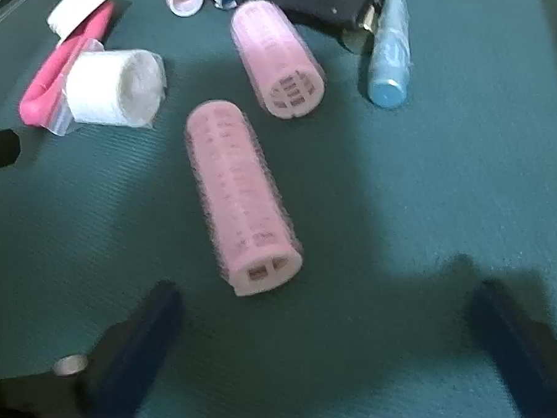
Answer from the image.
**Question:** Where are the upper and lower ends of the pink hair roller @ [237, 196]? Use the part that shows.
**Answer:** [211, 101] and [268, 290]

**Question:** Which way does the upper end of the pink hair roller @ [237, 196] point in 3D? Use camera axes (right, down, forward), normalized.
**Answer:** x=-0.30, y=-0.81, z=0.51

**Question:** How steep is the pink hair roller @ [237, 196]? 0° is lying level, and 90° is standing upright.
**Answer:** 1 degree.

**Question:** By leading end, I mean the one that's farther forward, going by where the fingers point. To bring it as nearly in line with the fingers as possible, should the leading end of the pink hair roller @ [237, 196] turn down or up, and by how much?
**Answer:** Turn it 40 degrees down.

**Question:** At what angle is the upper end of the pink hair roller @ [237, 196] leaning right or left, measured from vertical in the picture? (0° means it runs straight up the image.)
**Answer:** 17 degrees left.

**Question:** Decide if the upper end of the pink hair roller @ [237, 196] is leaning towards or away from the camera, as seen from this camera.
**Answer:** Away from the camera.

